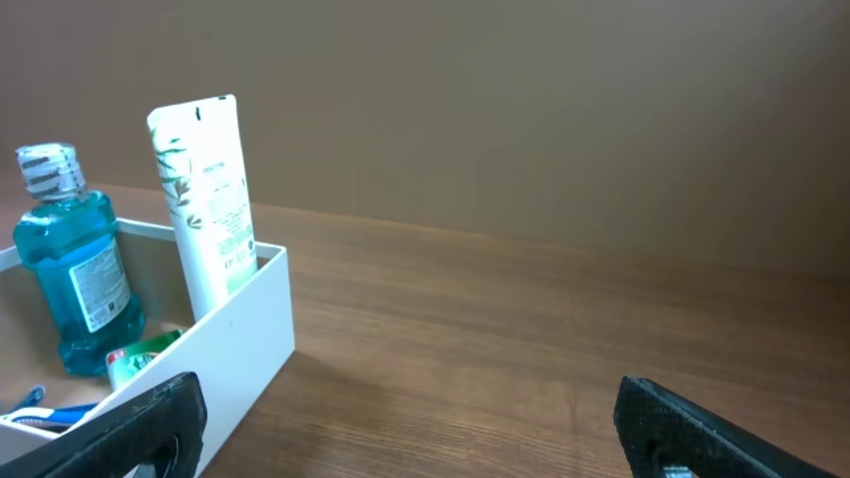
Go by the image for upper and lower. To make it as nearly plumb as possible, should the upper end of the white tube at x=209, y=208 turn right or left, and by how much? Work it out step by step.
Ends: upper x=188, y=96; lower x=229, y=313
Axis, lower to upper (right, down, forward): [0.01, -0.92, -0.38]
Up: [0.06, -0.90, -0.44]
Result: Turn it right by 1°.
